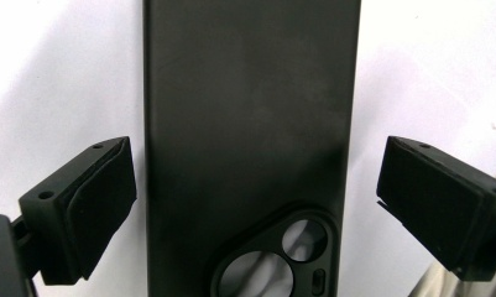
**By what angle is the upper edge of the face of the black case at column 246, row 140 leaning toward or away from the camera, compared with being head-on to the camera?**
5° toward the camera.

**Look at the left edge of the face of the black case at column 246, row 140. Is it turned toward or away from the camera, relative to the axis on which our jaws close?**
Toward the camera.

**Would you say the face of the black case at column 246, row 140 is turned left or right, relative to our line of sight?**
Right.

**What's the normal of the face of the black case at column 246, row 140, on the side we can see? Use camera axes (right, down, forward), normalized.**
[0.18, 0.12, -0.98]

